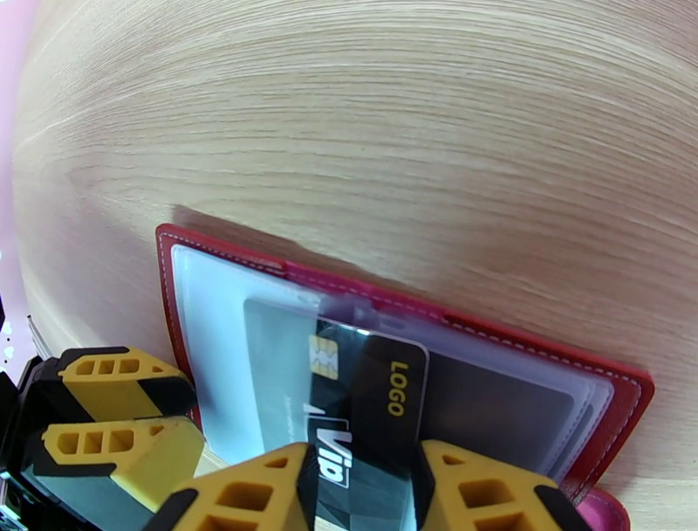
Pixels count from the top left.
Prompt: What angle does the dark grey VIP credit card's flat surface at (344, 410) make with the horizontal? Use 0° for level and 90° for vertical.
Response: 1 degree.

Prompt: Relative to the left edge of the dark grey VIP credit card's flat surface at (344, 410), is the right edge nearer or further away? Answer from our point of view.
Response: Nearer.

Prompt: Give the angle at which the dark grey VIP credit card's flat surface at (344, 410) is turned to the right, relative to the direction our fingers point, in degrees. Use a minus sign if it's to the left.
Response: -27

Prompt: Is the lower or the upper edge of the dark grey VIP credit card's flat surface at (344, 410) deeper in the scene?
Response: Lower.

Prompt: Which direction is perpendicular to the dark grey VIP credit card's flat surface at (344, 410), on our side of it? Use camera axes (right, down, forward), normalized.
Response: [-0.47, 0.23, -0.85]

